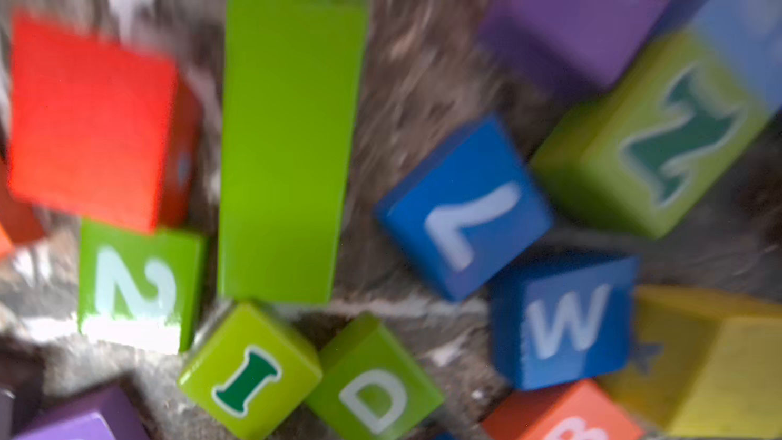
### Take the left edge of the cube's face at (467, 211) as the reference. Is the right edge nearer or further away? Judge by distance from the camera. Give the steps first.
Normal (right, down, forward): [0.31, 0.07, -0.95]
Result: further away

